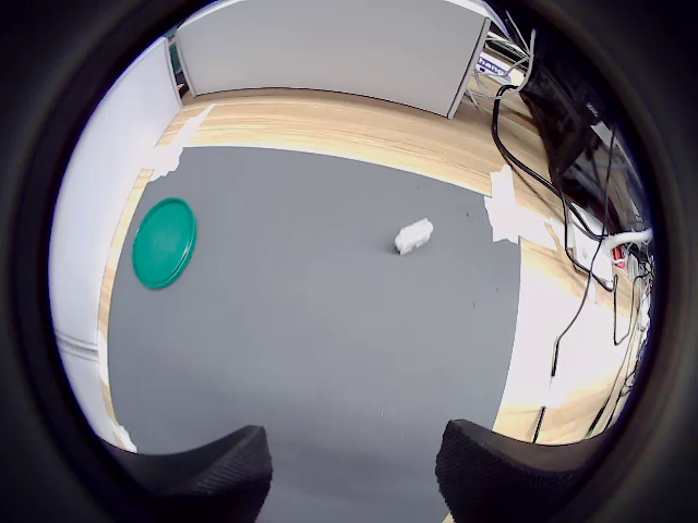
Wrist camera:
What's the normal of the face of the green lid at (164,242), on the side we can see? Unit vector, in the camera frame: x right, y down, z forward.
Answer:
[0.02, -0.30, -0.95]
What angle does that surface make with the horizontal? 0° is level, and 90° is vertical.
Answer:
1°
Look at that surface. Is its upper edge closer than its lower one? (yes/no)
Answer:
no
